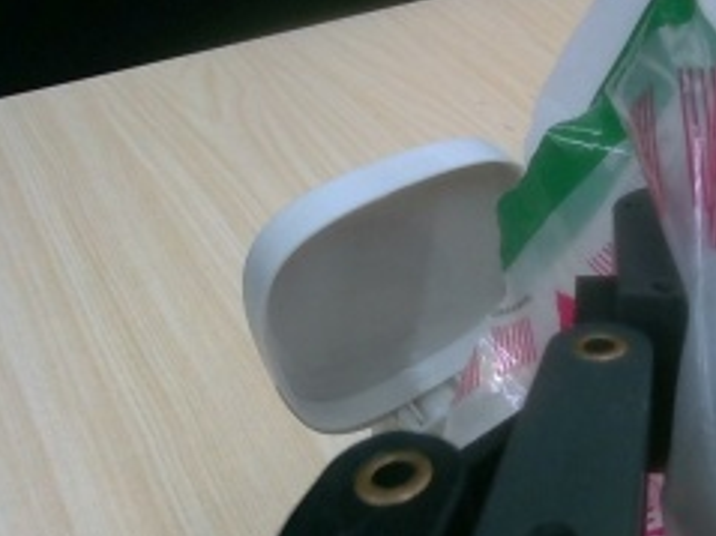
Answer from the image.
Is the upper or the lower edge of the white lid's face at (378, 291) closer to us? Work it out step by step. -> Normal (right, down, forward): x=0.48, y=0.61, z=-0.63
Result: Upper
